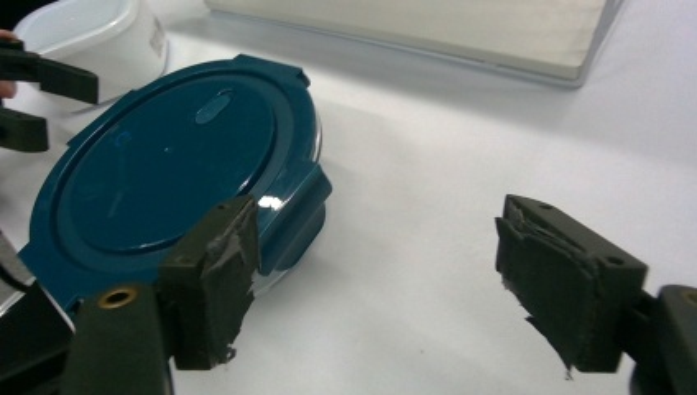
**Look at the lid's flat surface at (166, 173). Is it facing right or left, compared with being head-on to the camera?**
Left

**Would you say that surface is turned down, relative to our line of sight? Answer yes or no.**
No

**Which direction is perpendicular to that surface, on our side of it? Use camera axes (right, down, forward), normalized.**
[-0.20, -0.55, -0.81]

